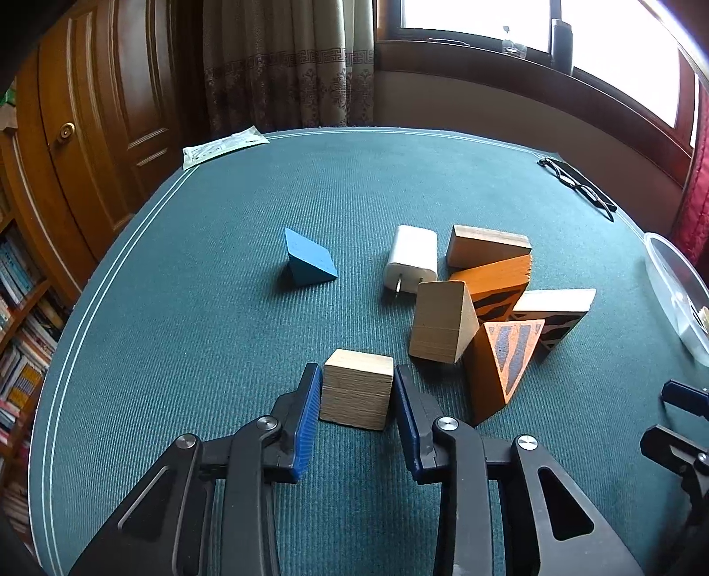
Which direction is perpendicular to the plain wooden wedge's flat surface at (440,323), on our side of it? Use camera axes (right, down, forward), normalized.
x=-0.76, y=-0.17, z=-0.62
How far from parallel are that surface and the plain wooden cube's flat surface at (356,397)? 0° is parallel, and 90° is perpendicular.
43 degrees
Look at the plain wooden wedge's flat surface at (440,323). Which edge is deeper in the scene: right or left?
the left edge
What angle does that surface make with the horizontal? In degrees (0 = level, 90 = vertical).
55 degrees
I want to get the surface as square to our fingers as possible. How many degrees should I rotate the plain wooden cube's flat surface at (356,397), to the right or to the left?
turn it to the right by 10 degrees
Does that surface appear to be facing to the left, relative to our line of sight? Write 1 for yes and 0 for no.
1
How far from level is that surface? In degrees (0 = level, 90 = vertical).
44 degrees
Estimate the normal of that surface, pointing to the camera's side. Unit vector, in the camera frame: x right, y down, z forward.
x=-0.16, y=0.01, z=-0.99
